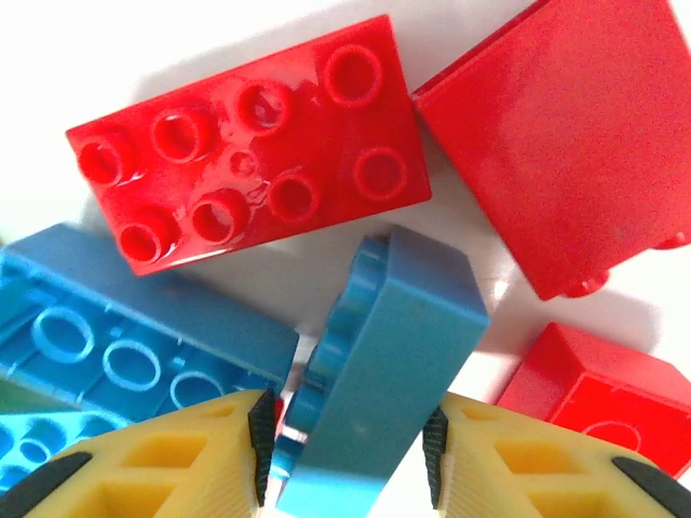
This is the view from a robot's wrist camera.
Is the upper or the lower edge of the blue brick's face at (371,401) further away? The lower edge
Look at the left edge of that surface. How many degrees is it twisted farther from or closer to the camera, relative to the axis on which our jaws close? Farther from the camera by 5 degrees
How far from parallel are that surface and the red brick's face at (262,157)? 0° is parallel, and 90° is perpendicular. 3 degrees
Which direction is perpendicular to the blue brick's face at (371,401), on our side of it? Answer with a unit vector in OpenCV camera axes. (-0.09, 0.38, -0.92)
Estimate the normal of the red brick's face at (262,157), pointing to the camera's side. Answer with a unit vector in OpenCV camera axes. (-0.13, 0.34, -0.93)
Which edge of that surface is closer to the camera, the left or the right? The right edge
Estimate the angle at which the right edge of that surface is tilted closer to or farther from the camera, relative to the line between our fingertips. Closer to the camera by 7 degrees
